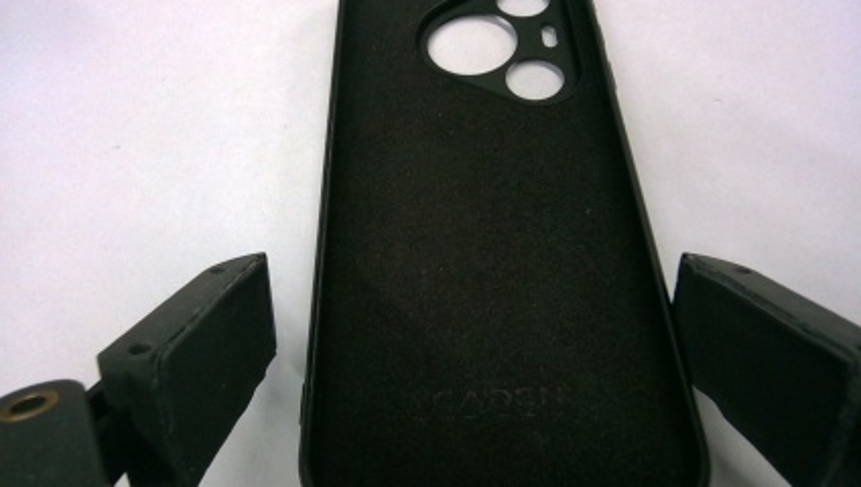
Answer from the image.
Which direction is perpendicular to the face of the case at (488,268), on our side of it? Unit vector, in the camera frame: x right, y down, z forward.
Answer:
[-0.07, -0.41, -0.91]
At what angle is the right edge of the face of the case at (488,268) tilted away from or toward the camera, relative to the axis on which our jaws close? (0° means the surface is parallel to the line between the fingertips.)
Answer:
4 degrees toward the camera
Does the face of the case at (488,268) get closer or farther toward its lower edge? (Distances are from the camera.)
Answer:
Closer
